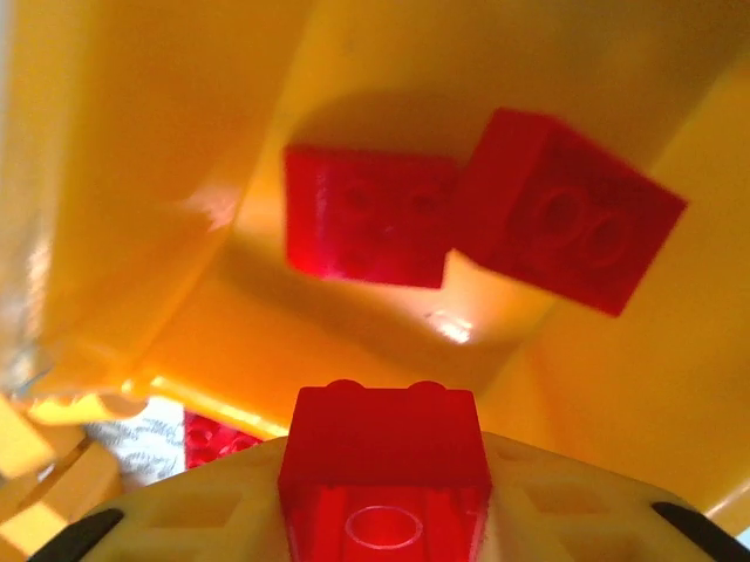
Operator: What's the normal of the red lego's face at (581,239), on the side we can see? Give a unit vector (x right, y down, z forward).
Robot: [0.15, 0.37, -0.92]
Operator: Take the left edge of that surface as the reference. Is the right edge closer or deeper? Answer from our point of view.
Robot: deeper
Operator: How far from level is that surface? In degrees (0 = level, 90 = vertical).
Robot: 15 deg
